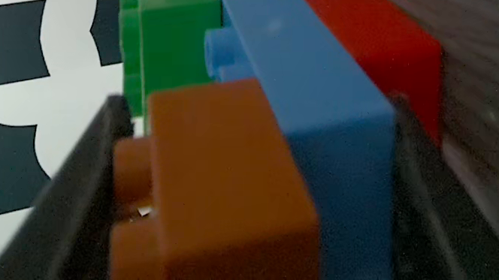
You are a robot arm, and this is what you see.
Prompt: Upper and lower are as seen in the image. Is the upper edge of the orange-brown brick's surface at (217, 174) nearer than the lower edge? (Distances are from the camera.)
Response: no

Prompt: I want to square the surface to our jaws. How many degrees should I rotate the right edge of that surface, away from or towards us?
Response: turn it 2 degrees away from us

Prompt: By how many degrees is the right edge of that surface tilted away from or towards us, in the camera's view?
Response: 6 degrees towards

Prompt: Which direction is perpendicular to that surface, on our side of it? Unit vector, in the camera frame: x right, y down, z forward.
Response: x=-0.05, y=-0.77, z=-0.63

